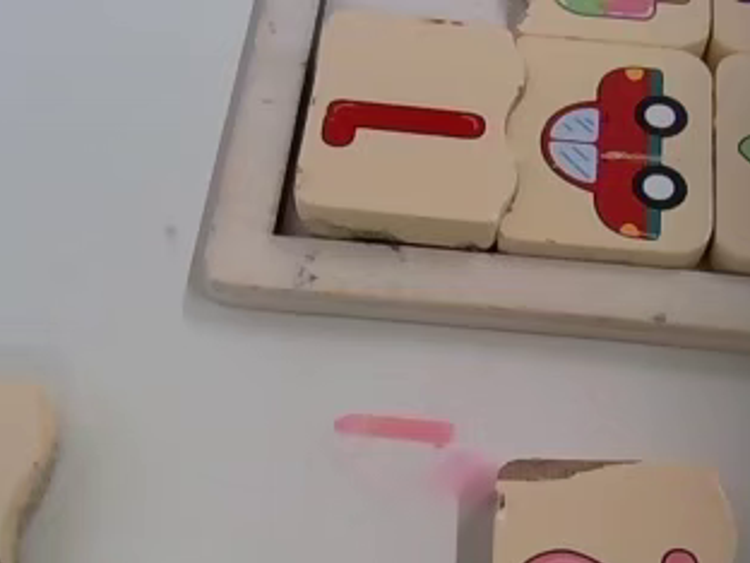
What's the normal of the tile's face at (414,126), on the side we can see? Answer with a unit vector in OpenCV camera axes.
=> (-0.03, -0.62, -0.78)
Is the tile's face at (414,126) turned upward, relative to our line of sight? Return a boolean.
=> True
